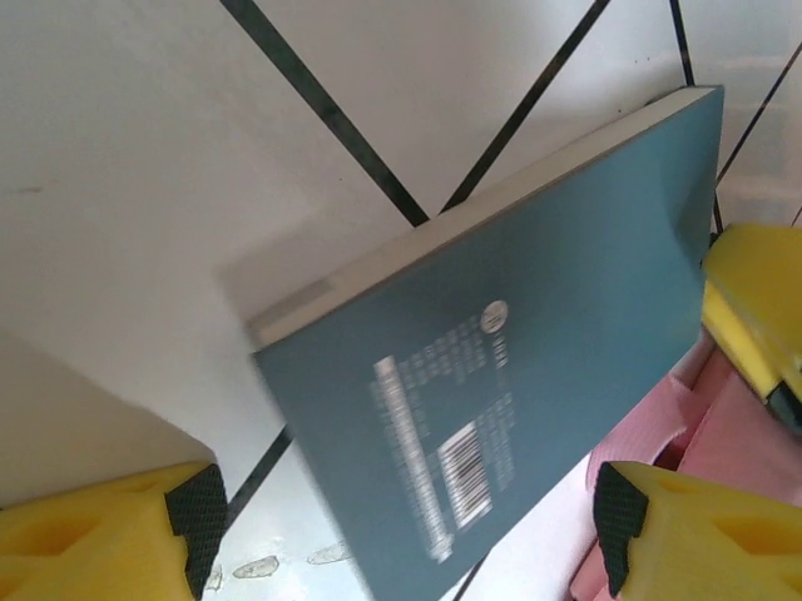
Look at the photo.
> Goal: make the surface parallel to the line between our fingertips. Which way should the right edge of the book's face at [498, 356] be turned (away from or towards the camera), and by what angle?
Turn it towards the camera by 37°.
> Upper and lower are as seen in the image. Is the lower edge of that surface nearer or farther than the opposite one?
Farther.
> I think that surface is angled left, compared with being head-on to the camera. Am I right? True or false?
False.
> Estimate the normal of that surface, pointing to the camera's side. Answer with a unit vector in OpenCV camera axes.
(0.59, 0.29, -0.75)
